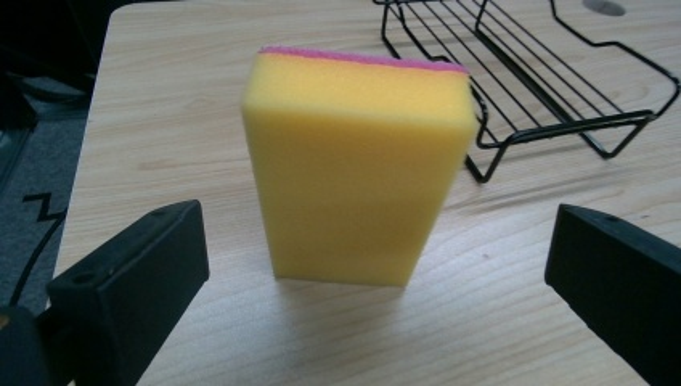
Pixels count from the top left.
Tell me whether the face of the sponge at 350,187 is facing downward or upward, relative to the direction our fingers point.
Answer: Downward.
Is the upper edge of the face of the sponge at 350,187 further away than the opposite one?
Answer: No.
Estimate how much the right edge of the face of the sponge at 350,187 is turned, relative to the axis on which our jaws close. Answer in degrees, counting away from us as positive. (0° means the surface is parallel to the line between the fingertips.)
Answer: -3
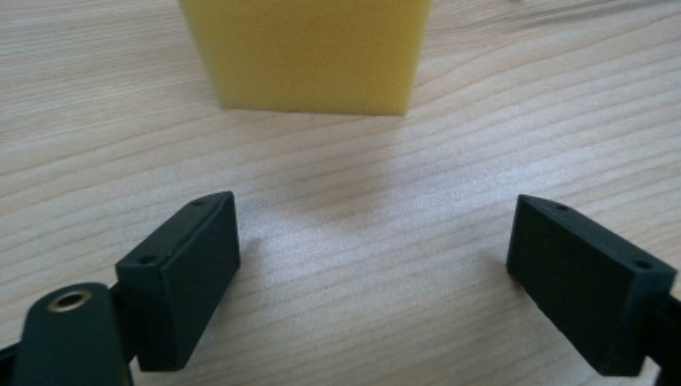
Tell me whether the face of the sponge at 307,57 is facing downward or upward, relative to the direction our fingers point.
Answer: Downward.
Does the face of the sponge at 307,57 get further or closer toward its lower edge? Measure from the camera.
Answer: Further.
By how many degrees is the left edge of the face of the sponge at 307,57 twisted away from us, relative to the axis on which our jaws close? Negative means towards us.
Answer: 3
